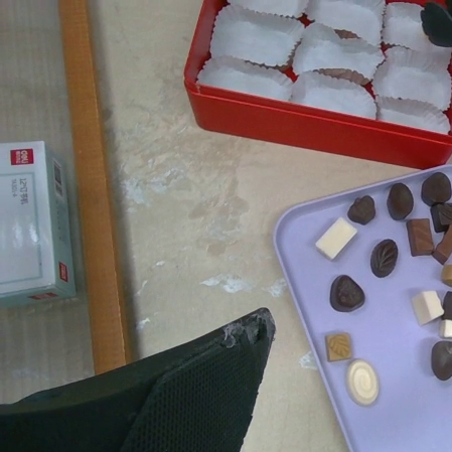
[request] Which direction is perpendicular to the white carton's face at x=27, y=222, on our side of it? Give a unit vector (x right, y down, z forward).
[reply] [-0.10, -0.36, -0.93]
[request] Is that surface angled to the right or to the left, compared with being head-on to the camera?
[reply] left
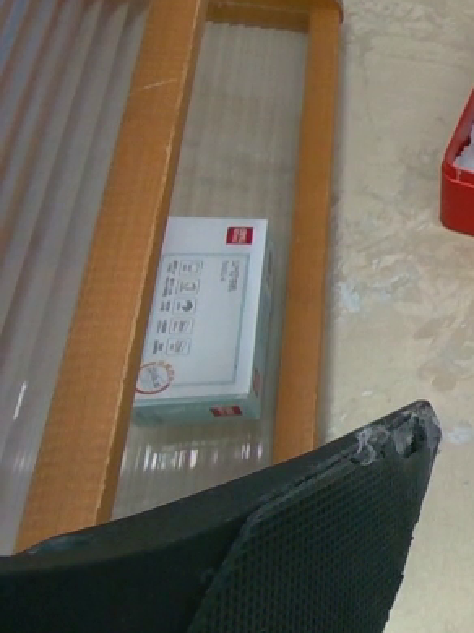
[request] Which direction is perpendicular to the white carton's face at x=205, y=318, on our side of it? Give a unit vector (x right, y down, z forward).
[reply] [-0.20, -0.47, -0.86]
